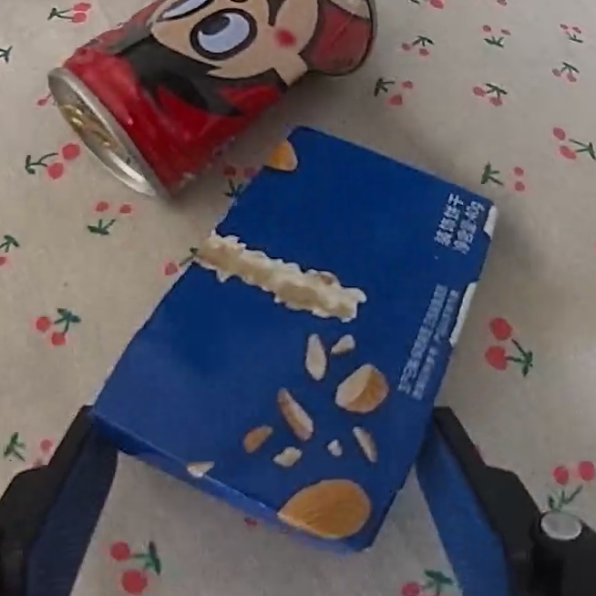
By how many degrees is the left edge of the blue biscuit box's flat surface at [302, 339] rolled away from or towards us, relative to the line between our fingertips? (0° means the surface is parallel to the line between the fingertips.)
1° away from us
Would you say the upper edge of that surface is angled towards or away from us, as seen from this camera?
Away from us
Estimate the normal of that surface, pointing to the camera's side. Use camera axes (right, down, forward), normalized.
x=0.04, y=-0.51, z=-0.86
